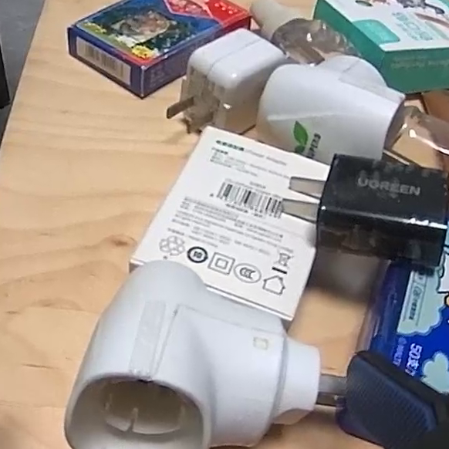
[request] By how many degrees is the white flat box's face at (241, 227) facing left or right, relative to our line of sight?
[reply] 12° right
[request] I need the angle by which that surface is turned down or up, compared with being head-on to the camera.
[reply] 40° up
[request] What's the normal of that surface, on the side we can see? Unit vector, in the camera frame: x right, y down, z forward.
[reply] (0.13, -0.64, -0.76)
